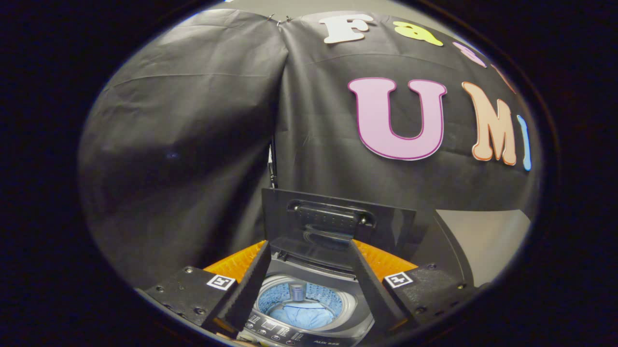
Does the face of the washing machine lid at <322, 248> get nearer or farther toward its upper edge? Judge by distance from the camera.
nearer

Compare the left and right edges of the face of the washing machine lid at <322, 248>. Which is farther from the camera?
left

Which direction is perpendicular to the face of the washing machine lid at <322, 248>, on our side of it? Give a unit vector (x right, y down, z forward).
[-0.40, 0.10, -0.91]

